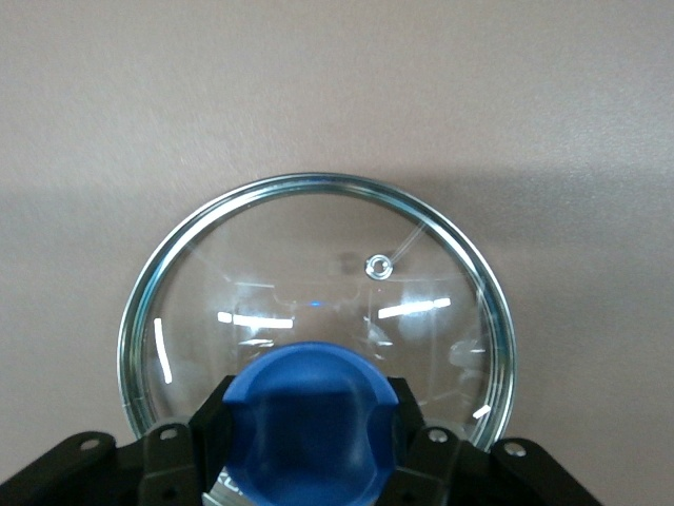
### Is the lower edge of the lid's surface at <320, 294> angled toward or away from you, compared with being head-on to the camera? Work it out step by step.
Normal (right, down, forward): x=-0.03, y=0.16, z=-0.99
Result: away from me

